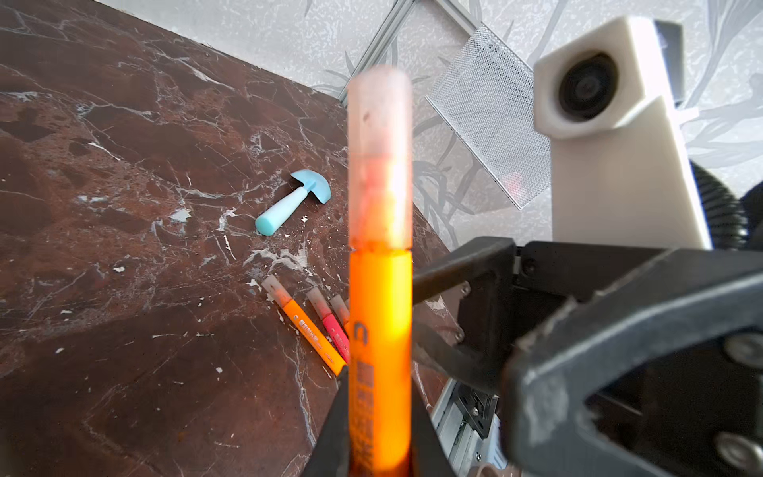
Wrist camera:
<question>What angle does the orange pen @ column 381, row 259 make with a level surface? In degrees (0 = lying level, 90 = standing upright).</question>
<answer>37 deg</answer>
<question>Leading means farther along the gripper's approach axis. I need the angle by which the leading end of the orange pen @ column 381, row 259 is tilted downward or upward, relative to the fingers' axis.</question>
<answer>66 deg up</answer>
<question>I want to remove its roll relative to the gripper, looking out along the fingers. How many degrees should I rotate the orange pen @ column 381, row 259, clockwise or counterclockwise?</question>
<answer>Turn it 1 deg CW</answer>
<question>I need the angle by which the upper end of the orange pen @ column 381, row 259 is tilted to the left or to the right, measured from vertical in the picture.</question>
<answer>1 deg left</answer>
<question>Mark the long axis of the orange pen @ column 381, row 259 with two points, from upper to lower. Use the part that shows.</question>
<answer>column 379, row 65 and column 384, row 475</answer>
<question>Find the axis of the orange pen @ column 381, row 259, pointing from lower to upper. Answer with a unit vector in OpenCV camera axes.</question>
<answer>x=-0.01, y=-1.00, z=-0.04</answer>
